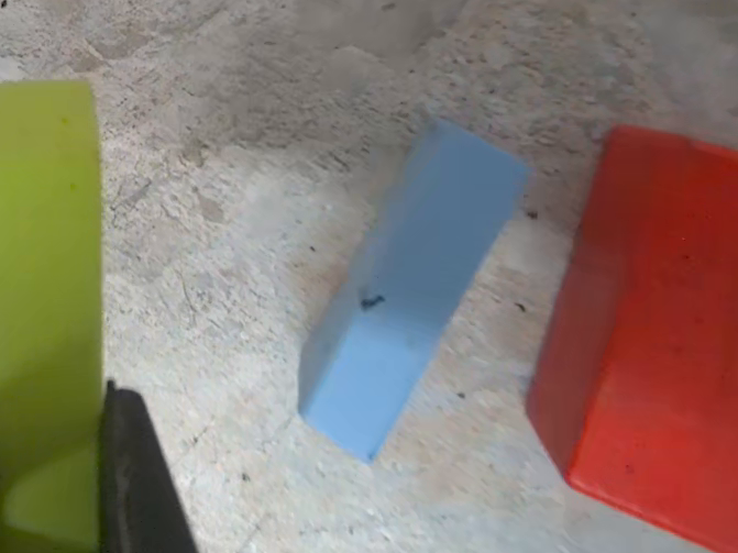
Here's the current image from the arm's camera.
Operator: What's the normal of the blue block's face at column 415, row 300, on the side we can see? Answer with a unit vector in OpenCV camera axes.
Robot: (0.04, 0.24, -0.97)
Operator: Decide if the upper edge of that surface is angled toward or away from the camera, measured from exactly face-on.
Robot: toward the camera
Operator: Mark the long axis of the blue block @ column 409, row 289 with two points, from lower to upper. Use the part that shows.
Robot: column 321, row 433 and column 495, row 146
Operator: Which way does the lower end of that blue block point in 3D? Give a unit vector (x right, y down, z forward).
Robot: (-0.53, 0.82, 0.22)
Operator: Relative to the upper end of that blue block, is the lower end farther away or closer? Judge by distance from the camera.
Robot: farther away
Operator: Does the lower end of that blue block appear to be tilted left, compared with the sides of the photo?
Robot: yes
